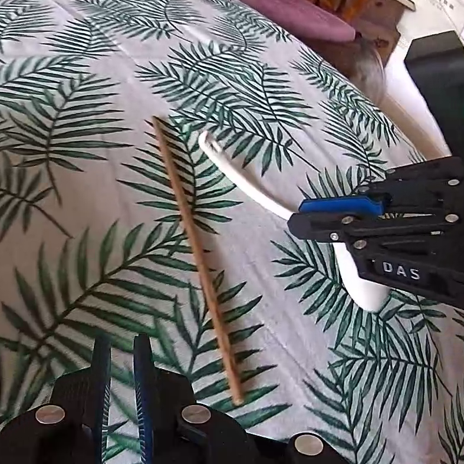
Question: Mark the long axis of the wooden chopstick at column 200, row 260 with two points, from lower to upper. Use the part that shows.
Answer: column 239, row 405 and column 153, row 116

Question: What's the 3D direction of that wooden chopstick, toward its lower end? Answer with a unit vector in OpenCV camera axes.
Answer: (0.31, 0.82, -0.49)

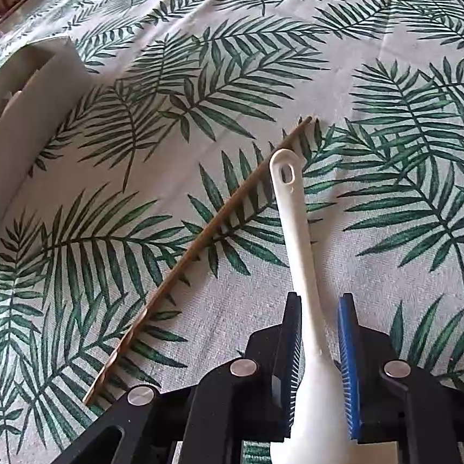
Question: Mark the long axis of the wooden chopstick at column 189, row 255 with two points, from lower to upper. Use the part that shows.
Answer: column 84, row 403 and column 310, row 115

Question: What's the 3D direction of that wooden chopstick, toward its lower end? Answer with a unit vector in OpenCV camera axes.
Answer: (-0.61, 0.76, -0.22)

